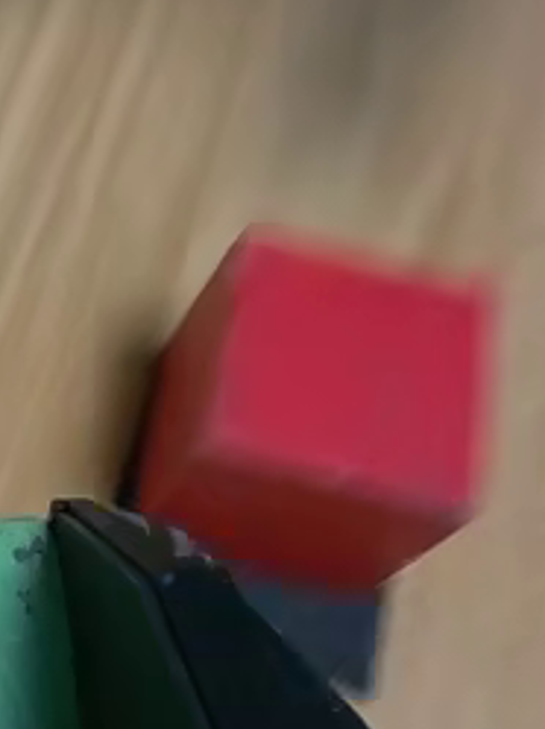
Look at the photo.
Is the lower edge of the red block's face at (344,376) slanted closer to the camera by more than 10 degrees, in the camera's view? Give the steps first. Normal (right, down, forward): x=0.37, y=-0.48, z=-0.79
Result: yes
